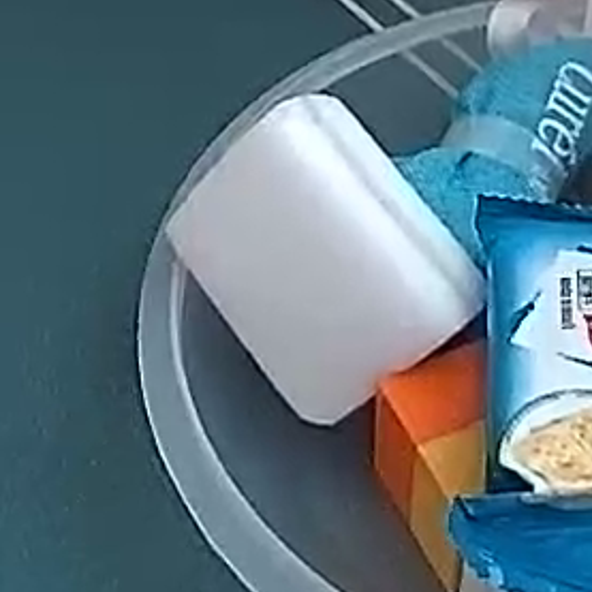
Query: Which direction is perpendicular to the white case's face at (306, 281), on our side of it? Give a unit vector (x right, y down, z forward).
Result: [-0.50, 0.28, -0.82]
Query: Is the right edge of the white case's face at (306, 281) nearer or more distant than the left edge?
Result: Nearer.
